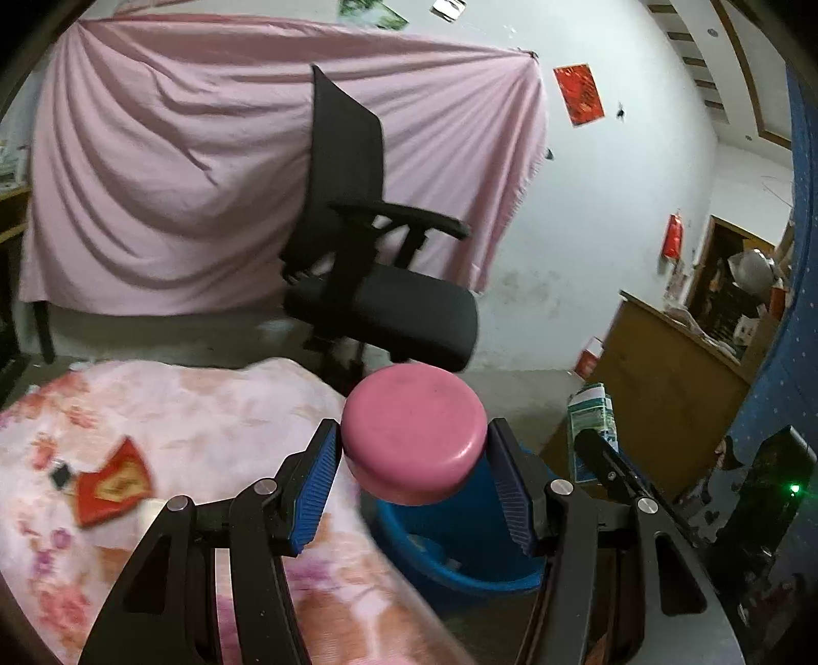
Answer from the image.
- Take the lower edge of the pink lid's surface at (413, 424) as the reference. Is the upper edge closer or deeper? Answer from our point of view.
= Deeper
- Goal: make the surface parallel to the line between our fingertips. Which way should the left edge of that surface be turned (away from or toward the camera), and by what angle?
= Turn it away from the camera by 6 degrees
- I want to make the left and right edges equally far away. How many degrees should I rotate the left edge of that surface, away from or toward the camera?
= Turn it away from the camera by 8 degrees
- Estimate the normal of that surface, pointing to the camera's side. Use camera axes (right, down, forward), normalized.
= x=0.11, y=-0.75, z=-0.66
